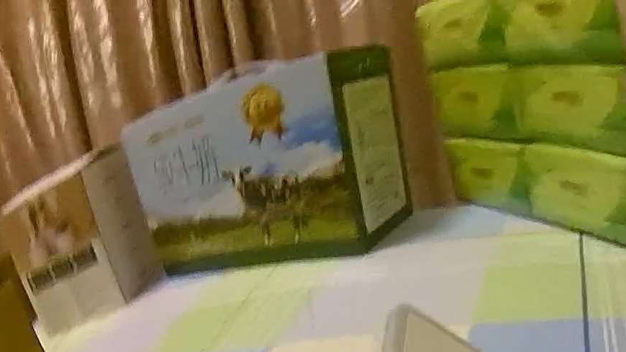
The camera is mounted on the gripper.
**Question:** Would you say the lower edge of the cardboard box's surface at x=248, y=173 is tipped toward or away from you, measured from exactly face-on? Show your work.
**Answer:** Normal (right, down, forward): [-0.49, 0.26, -0.83]
Result: Away from me

